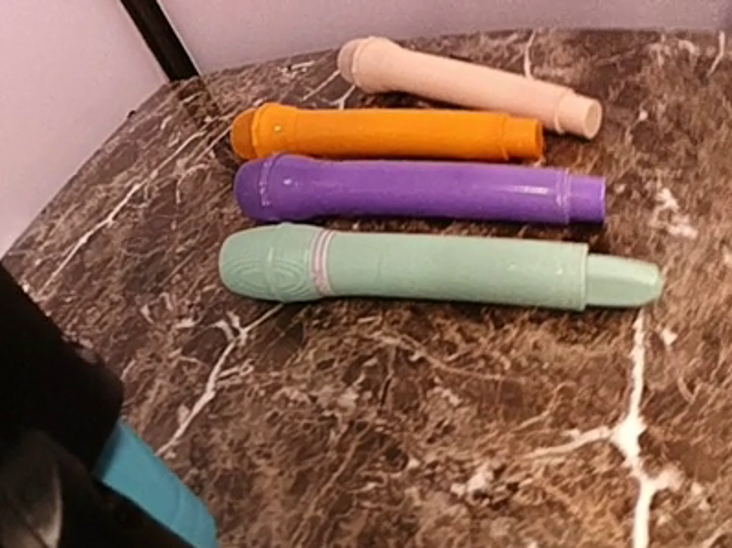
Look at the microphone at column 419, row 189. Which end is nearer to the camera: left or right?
the right end

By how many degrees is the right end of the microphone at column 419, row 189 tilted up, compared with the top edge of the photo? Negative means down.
-1

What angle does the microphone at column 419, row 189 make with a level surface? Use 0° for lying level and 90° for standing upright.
3°

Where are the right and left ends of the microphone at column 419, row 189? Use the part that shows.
column 604, row 200 and column 234, row 193

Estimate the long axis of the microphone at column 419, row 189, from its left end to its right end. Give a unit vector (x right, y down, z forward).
x=0.91, y=0.05, z=-0.41

